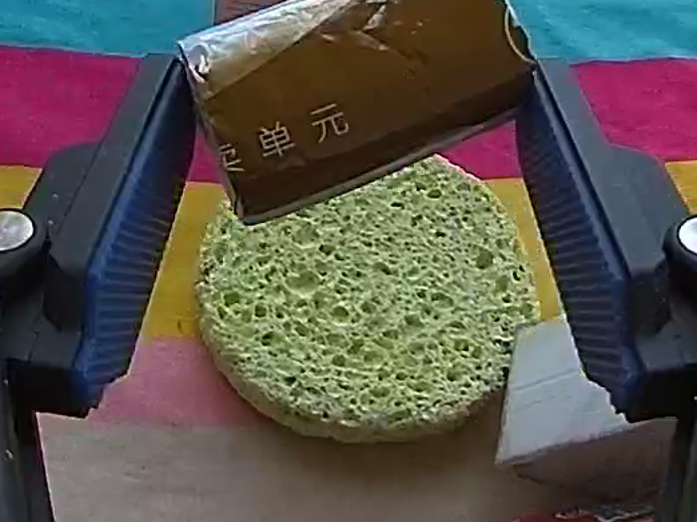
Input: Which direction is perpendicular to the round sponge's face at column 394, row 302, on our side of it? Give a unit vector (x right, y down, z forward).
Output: [0.14, -0.46, -0.88]
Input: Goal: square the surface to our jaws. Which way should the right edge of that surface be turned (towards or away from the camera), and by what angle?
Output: turn it towards the camera by 8 deg
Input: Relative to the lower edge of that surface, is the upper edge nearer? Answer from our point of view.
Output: no
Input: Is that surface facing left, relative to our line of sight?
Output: no
